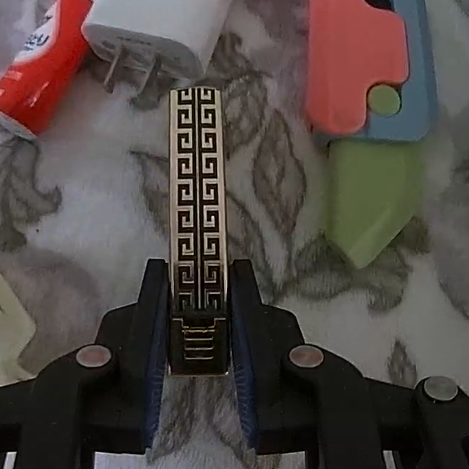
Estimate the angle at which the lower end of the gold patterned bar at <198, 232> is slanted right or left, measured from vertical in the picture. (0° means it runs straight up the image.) 2° right
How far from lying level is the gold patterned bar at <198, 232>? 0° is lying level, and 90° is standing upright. 1°
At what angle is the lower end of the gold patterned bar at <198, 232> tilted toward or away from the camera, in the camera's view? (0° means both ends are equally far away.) 9° toward
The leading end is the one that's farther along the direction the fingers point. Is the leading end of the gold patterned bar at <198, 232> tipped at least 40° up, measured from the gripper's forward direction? yes
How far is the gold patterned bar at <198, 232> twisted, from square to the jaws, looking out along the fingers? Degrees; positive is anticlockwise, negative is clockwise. 2
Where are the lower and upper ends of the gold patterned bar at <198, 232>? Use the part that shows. <203, 376> and <193, 87>
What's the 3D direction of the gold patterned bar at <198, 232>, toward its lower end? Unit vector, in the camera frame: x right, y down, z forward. x=0.05, y=0.99, z=-0.13
